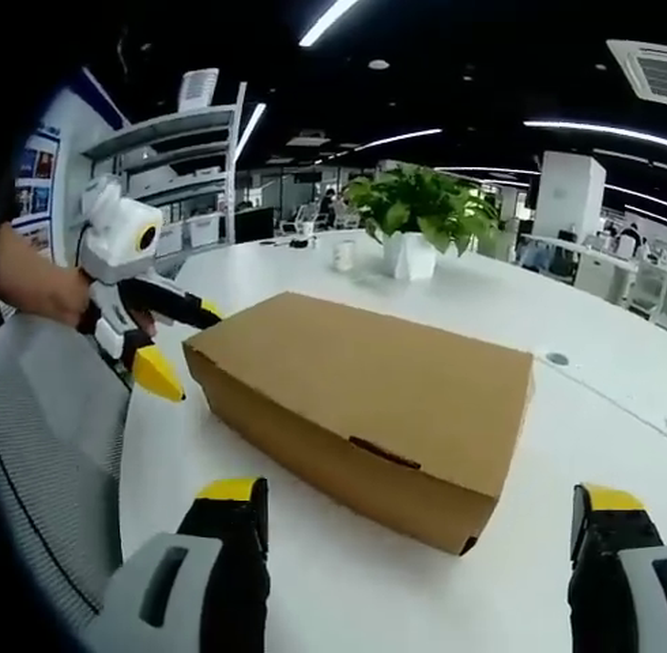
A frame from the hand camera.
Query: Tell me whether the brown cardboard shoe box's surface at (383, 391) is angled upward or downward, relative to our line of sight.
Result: Up.
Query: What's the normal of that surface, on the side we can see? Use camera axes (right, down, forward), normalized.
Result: x=-0.06, y=-0.91, z=-0.42
